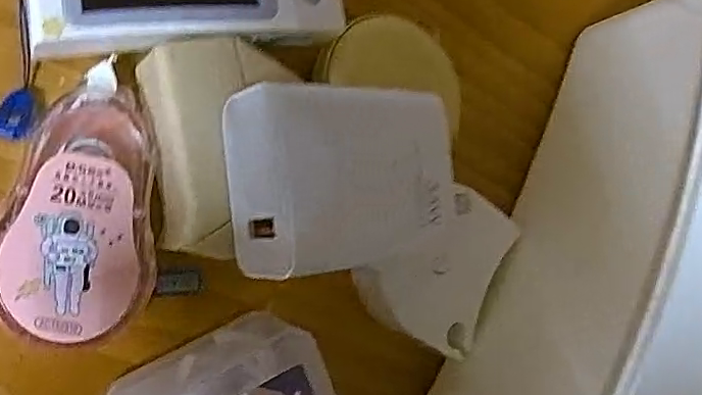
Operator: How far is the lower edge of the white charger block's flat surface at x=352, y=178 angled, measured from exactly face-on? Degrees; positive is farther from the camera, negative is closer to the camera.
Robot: -6
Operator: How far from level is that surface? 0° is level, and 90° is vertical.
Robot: 8°.
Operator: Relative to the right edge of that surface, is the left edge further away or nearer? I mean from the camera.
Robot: Nearer.
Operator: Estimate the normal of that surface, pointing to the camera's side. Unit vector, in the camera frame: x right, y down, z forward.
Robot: x=0.61, y=-0.06, z=-0.79
